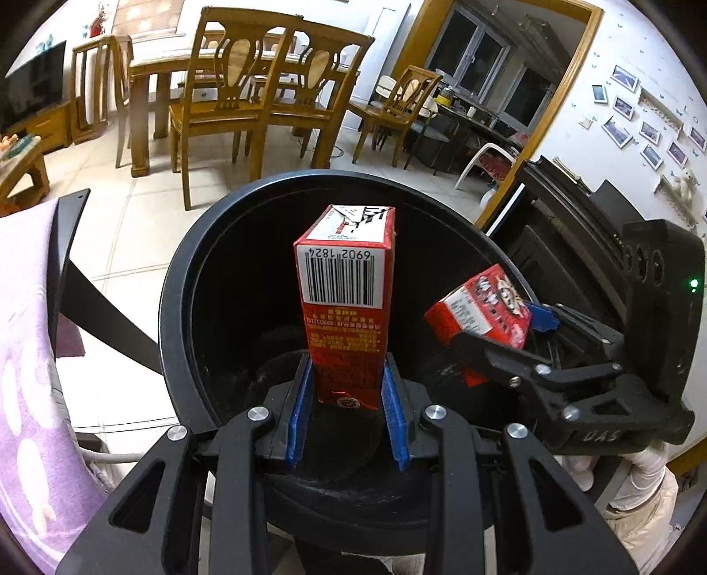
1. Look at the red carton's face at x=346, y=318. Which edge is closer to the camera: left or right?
Right
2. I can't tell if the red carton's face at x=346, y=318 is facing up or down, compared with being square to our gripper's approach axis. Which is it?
Down
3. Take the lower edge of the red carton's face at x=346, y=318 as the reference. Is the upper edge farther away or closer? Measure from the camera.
Closer
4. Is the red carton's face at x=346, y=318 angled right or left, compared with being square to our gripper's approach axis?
Left
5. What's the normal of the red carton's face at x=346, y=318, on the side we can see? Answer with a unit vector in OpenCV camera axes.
x=-0.15, y=0.52, z=-0.84
